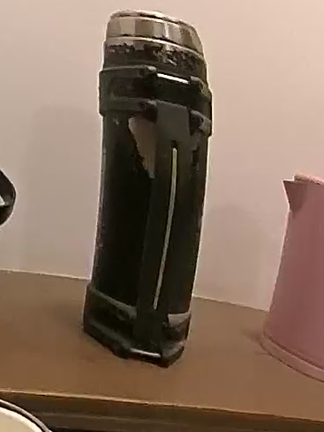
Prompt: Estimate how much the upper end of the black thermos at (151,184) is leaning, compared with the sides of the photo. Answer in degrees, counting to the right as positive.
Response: 1

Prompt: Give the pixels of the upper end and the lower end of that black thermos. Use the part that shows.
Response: (140,11) and (135,359)

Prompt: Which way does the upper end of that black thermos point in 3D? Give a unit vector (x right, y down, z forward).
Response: x=0.11, y=-0.99, z=-0.03

